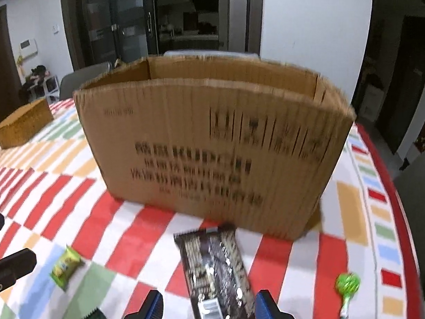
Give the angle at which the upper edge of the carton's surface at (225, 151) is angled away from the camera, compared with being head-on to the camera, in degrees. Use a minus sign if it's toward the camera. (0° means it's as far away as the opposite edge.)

-34

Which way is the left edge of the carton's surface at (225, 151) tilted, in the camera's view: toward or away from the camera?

Away

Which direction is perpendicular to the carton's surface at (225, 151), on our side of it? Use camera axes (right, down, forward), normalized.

(-0.30, 0.58, -0.76)

